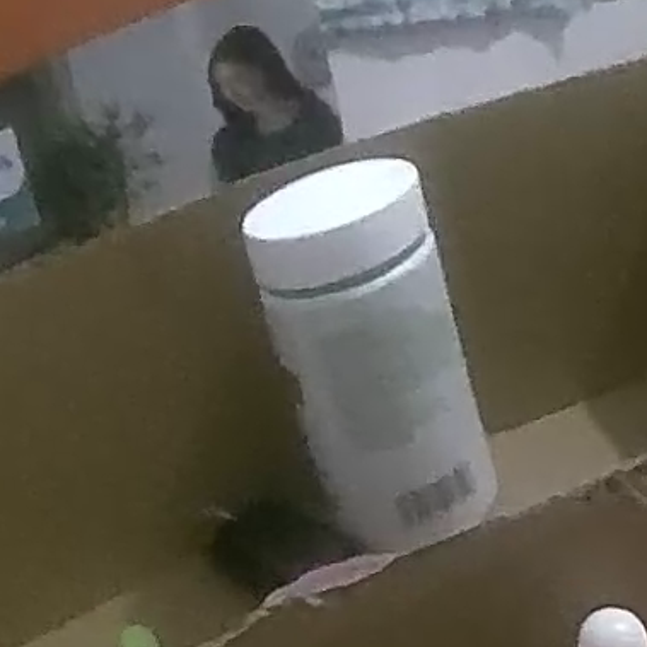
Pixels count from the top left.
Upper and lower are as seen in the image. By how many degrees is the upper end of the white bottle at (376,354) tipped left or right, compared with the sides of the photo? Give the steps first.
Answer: Ends: upper (333,165); lower (428,541)
Result: left by 14 deg
